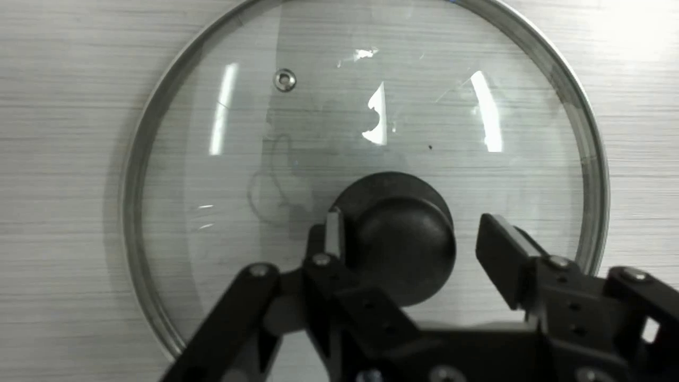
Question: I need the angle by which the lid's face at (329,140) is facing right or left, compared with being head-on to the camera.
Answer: Right by 3°.

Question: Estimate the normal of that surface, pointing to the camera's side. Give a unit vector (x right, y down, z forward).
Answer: (0.08, 0.14, -0.99)

